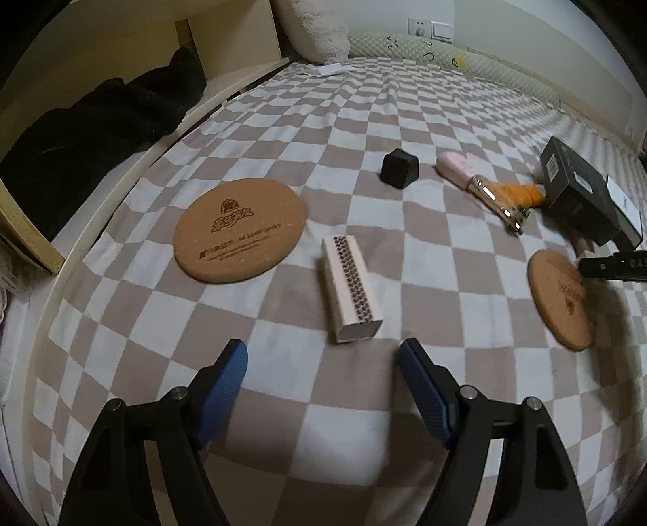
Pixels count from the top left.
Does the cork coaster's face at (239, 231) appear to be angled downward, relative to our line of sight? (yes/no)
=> no
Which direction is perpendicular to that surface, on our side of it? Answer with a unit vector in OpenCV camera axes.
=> [0.01, -0.57, -0.82]
